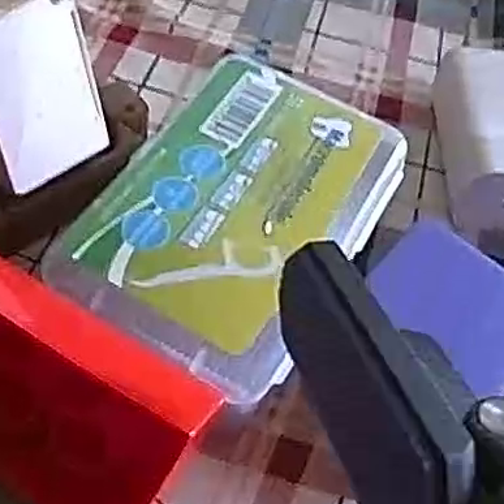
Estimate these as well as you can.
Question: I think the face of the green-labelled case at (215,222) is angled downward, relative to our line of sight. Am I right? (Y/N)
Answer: N

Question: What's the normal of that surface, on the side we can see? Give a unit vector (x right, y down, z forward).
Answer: [0.15, -0.54, -0.83]

